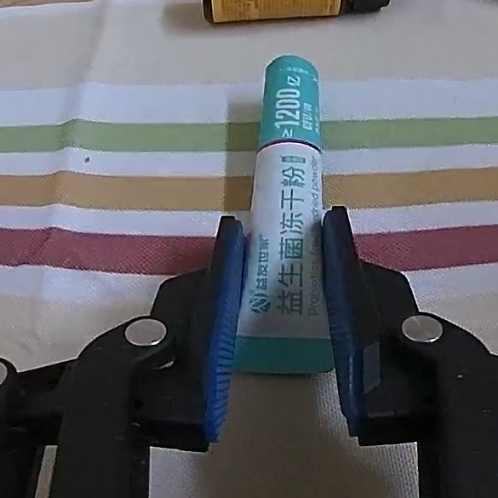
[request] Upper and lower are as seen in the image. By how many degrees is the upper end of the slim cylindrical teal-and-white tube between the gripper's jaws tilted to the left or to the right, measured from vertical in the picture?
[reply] 2° right.
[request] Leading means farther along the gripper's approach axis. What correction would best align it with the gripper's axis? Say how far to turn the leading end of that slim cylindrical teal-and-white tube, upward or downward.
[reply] Turn it 27° down.
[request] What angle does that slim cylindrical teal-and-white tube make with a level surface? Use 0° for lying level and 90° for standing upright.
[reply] 2°.
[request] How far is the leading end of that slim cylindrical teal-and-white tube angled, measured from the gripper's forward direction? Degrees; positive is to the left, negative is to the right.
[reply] -3
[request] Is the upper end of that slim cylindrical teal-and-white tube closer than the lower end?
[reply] No.
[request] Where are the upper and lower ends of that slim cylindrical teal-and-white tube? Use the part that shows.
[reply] 292,55 and 279,375
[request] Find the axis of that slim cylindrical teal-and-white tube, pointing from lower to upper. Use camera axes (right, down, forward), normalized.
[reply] (0.08, -0.85, 0.52)
